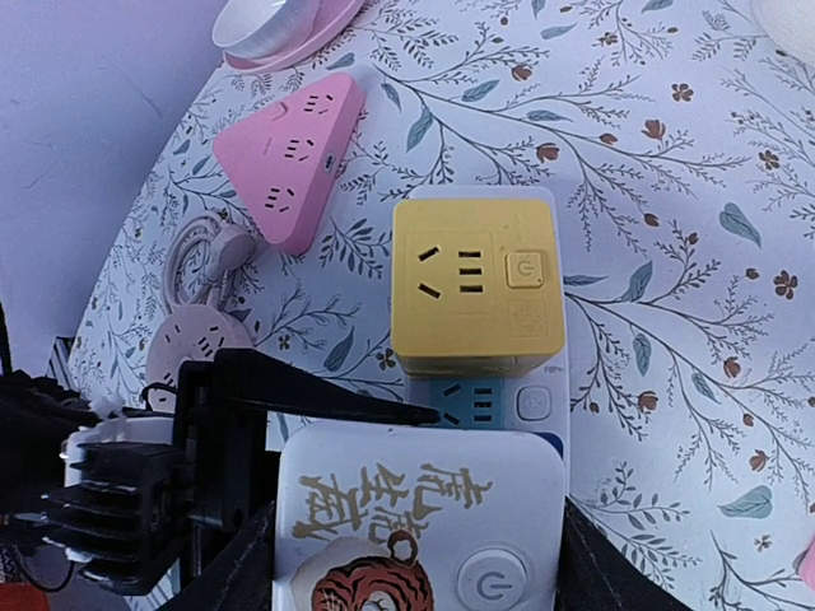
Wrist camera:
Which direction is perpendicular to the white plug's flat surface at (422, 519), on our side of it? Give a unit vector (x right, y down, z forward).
[-0.04, -0.18, -0.98]
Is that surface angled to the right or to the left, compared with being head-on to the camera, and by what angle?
0°.
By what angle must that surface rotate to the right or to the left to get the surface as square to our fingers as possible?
Turn it 2° to the right.
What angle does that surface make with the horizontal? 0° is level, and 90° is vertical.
22°.
